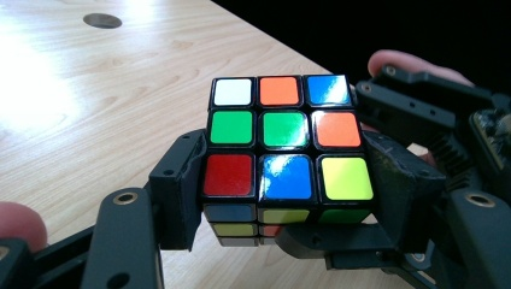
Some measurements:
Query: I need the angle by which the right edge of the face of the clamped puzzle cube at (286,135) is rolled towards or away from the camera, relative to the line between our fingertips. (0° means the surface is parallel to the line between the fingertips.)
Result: 2° towards
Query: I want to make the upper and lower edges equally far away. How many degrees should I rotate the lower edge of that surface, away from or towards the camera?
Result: turn it 32° away from the camera
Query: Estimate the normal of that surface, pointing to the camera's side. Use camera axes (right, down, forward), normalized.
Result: x=-0.04, y=-0.50, z=-0.86
